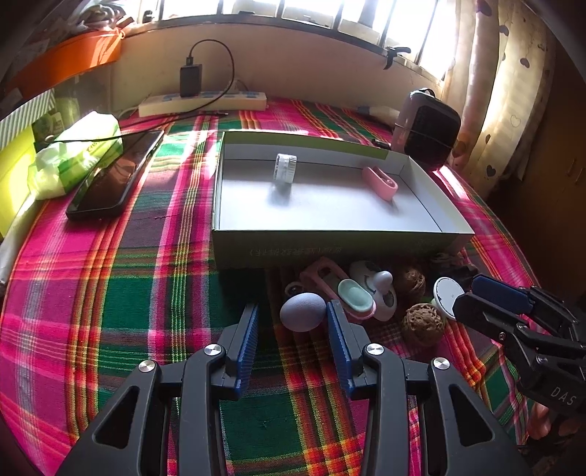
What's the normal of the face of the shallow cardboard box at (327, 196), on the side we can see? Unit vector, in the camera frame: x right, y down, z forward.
[0.19, -0.65, -0.74]
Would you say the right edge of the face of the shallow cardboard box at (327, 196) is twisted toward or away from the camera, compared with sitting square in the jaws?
away
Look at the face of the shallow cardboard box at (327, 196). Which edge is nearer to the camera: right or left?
left
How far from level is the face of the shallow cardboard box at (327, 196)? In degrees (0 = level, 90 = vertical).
1 degree
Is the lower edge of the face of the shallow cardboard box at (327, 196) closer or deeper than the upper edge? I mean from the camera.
closer
